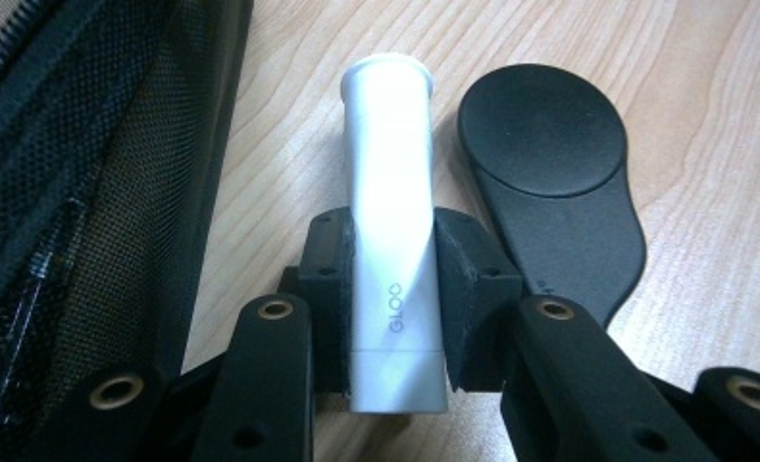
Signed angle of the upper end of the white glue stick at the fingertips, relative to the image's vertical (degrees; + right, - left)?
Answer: -2
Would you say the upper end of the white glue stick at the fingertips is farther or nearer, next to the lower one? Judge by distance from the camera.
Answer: farther
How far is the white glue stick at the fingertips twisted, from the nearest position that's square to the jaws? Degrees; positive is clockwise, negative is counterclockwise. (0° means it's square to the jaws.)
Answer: 0
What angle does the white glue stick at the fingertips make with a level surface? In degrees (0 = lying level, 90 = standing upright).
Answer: 13 degrees
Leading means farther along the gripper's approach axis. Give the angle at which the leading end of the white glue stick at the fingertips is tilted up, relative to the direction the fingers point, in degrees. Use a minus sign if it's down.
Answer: 59
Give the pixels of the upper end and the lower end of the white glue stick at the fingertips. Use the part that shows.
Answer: (388,54) and (398,413)
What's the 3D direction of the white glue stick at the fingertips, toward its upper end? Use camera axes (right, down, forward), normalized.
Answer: (-0.02, -0.97, 0.23)
